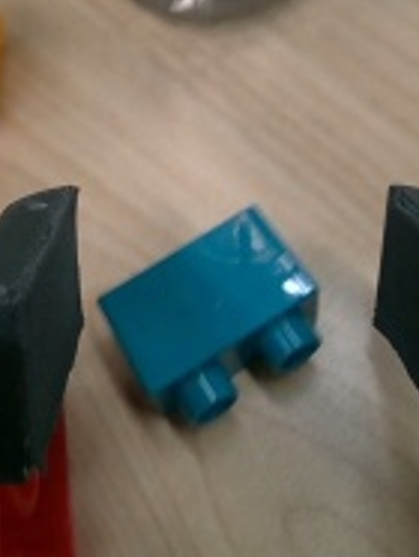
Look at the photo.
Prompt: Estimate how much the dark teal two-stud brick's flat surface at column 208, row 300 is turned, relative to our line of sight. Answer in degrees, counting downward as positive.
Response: -23

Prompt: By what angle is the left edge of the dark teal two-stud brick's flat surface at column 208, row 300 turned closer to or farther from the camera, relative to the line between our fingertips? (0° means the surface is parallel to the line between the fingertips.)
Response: Farther by 12°.

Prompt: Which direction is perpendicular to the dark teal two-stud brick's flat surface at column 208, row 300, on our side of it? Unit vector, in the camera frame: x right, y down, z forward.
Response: x=-0.16, y=-0.42, z=-0.89

